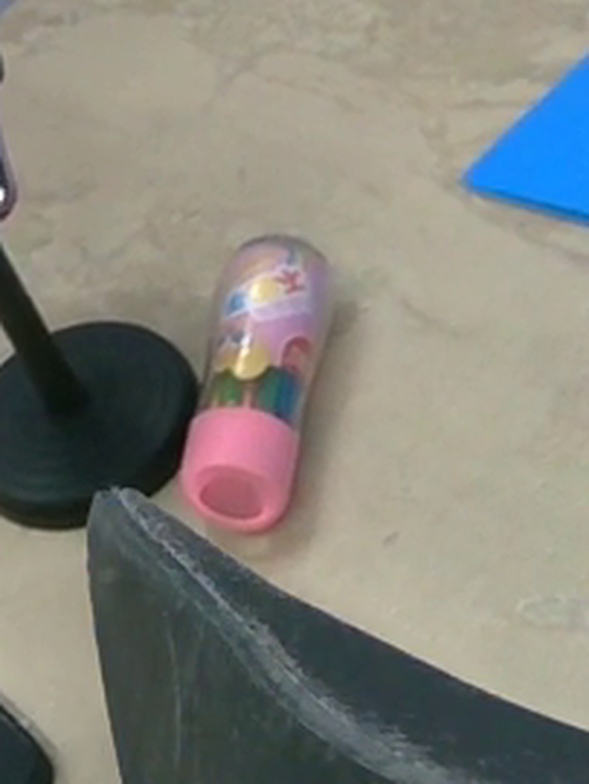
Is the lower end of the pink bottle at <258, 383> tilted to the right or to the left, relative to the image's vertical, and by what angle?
to the left by 14°
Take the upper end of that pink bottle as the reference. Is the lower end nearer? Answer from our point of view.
yes
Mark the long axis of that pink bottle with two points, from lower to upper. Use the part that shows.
<222, 527> and <293, 237>
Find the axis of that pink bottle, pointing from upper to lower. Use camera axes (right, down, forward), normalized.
[-0.18, 0.81, -0.56]
